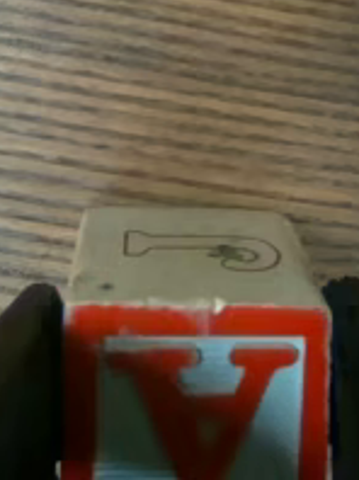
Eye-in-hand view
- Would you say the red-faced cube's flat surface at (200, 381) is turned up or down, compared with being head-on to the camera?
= Down
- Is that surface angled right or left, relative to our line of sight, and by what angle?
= Right by 3 deg
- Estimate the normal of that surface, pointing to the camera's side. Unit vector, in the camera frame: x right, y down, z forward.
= [0.02, 0.31, -0.95]
